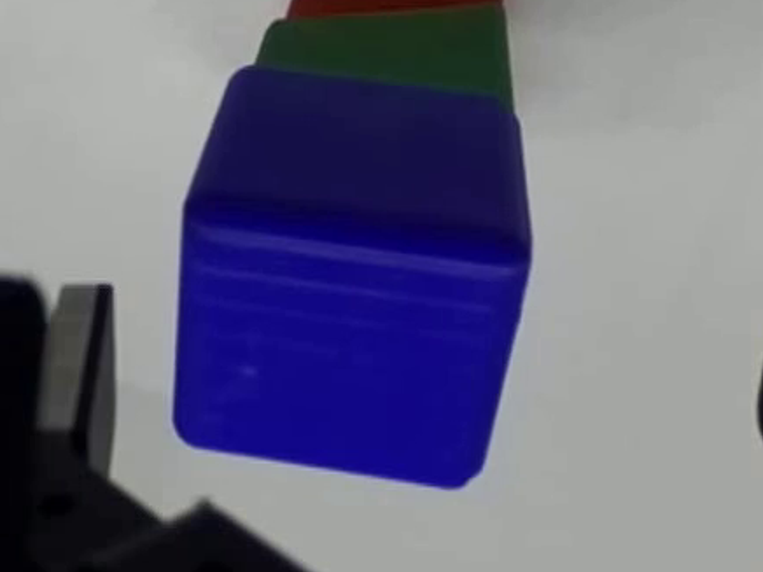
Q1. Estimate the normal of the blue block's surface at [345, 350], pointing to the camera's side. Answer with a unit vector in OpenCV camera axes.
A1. x=-0.05, y=0.58, z=-0.81

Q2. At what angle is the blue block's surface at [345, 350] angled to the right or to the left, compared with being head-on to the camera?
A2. to the left by 6°

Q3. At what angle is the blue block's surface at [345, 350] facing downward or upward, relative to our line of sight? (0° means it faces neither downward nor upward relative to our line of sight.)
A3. downward by 39°

